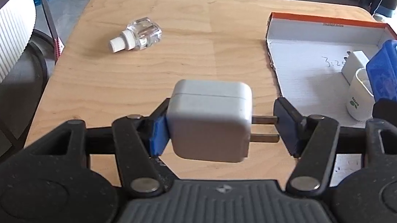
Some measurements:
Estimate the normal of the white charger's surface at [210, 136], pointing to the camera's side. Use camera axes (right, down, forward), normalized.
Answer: [-0.15, 0.69, -0.71]
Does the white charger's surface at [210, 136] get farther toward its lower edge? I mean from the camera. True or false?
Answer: true
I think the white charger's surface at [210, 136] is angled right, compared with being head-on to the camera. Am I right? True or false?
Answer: false
